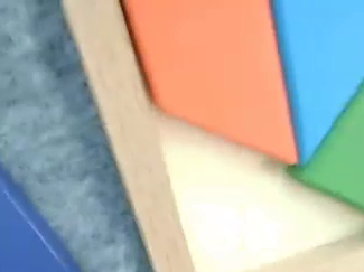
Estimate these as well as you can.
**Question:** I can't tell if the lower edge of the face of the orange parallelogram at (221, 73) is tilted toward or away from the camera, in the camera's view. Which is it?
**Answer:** away

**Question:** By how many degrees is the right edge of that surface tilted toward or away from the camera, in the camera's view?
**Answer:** away by 19 deg

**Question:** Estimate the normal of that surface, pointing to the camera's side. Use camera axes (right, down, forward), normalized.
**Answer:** x=0.26, y=0.27, z=-0.93

